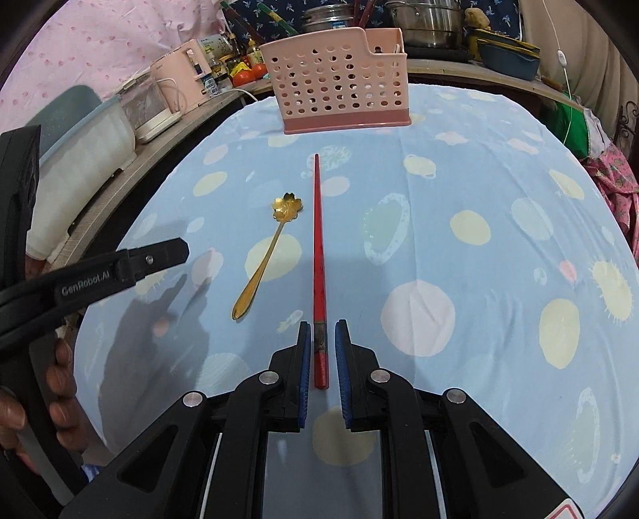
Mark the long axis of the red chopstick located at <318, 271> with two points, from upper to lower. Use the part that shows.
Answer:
<317, 154> and <321, 389>
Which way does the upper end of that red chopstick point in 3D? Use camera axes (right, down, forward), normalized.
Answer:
(-0.02, -0.78, 0.62)
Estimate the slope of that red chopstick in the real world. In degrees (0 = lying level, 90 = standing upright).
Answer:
1°
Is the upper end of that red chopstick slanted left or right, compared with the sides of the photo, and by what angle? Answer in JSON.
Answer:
{"direction": "left", "degrees": 1}
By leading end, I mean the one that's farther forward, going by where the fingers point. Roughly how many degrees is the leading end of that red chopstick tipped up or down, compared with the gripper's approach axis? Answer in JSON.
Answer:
{"direction": "up", "degrees": 39}
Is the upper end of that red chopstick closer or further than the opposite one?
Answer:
Further
